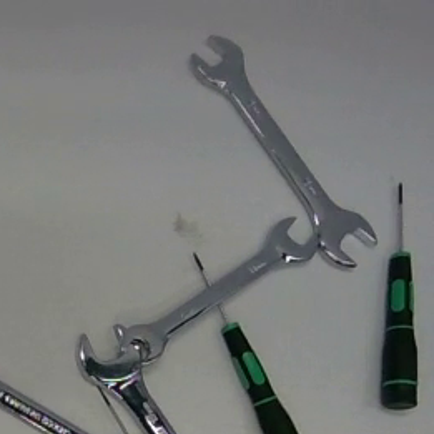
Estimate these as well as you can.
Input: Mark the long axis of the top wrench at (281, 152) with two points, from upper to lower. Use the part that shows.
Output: (202, 42) and (360, 263)
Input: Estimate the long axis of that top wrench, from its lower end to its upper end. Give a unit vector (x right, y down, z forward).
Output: x=-0.56, y=-0.82, z=0.12
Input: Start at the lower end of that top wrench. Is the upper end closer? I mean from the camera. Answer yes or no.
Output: No.
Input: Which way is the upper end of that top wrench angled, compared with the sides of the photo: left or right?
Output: Left.
